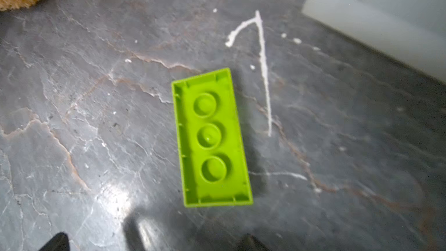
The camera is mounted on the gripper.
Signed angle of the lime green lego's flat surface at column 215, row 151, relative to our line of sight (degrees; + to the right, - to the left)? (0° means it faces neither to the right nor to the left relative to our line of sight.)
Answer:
-5
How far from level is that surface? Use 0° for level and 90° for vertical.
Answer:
2°
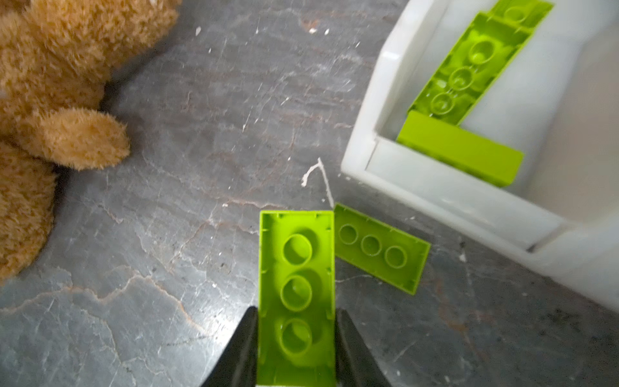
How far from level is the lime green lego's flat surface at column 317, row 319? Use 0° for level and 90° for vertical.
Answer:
5°
